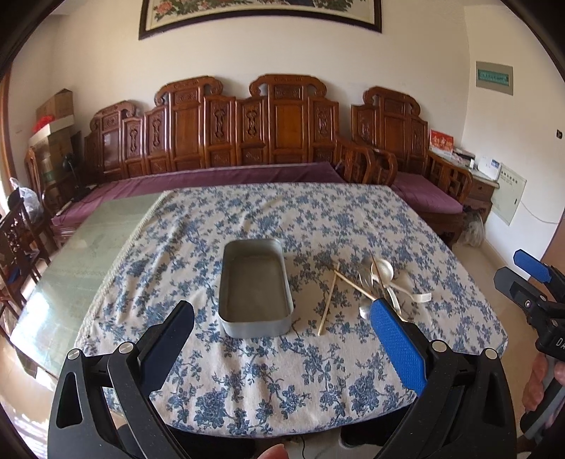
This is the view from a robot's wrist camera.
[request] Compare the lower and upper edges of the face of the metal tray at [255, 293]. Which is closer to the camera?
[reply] The lower edge
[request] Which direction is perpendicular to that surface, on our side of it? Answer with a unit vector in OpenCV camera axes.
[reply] [0.03, -0.81, -0.58]
